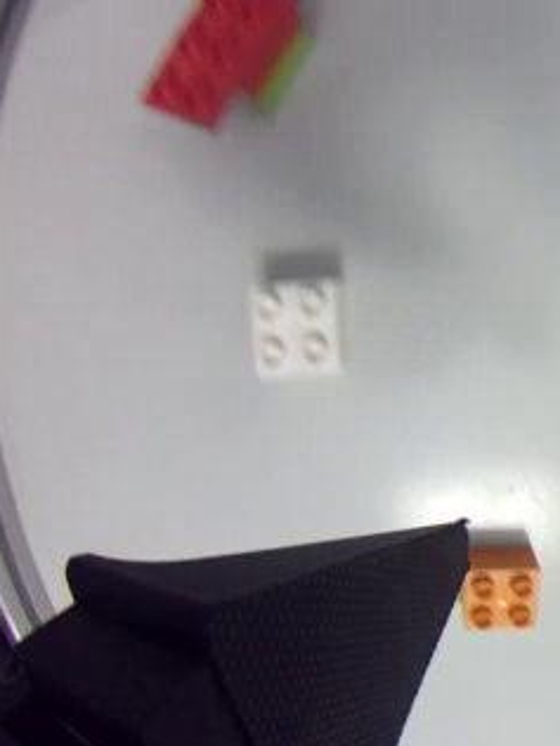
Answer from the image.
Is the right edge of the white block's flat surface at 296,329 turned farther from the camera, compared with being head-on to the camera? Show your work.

Normal (right, down, forward): [-0.25, 0.18, -0.95]
Result: no

